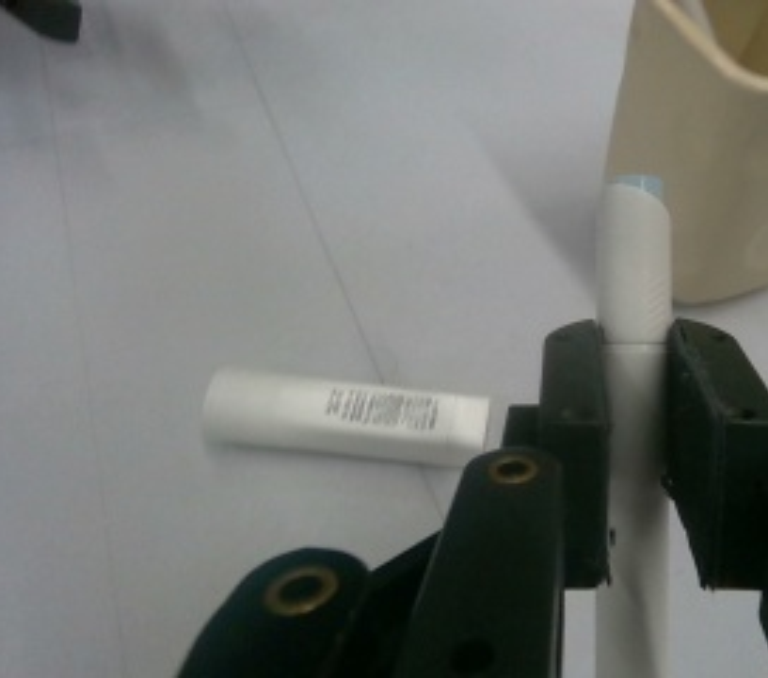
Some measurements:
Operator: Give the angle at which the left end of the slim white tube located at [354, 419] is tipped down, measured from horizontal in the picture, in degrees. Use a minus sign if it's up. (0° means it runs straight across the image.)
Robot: -7
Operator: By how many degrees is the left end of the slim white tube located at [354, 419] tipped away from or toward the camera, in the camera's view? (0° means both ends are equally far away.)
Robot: 16 degrees away from the camera
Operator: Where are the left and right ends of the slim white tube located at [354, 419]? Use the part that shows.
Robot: [204, 402] and [486, 435]
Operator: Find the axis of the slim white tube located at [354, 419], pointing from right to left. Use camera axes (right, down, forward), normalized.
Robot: x=-0.96, y=-0.12, z=0.24
